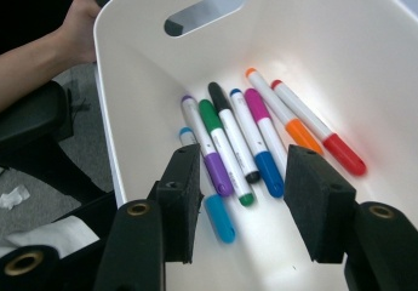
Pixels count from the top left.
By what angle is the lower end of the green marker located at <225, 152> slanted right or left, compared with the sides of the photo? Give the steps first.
Ends: lower <249, 205>; upper <202, 100>
Result: Right by 24 deg

